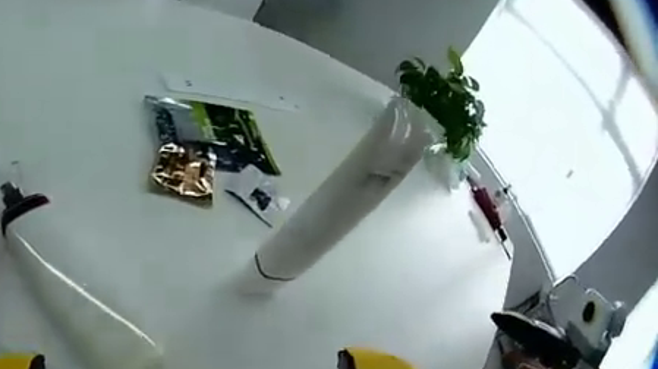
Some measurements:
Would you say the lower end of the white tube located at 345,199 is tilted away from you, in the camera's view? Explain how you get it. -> Ends: lower 257,280; upper 425,111
Axis, upper to lower (right, down, forward): x=-0.62, y=0.65, z=0.43
Result: Yes.
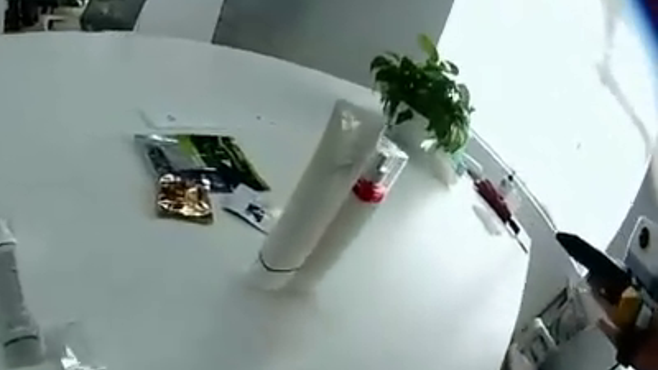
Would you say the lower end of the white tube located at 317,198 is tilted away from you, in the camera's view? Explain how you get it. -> Ends: lower 260,287; upper 367,105
Axis, upper to lower (right, down, forward): x=-0.49, y=0.78, z=0.39
Result: Yes.
